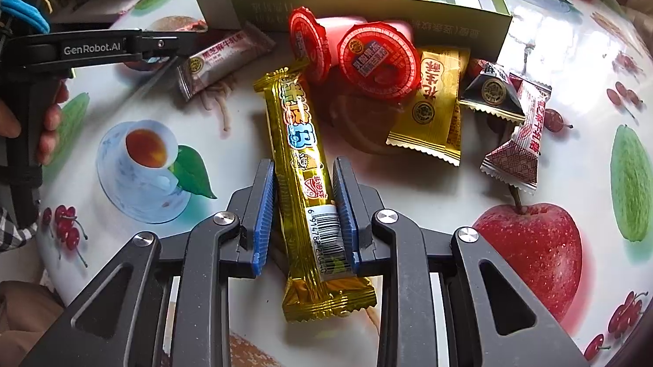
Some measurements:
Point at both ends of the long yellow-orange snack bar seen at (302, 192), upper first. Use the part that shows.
(282, 64) and (324, 317)
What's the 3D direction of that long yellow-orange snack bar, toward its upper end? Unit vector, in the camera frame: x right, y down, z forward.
[-0.19, -0.93, 0.33]
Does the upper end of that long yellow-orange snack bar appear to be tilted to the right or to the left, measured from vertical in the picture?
left
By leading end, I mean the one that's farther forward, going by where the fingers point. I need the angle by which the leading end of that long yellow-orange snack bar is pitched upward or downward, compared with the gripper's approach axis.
36 degrees up
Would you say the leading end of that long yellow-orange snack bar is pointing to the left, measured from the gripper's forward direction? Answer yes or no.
yes
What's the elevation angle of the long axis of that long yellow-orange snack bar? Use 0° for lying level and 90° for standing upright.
3 degrees
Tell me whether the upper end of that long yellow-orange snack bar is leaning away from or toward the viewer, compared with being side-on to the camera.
away
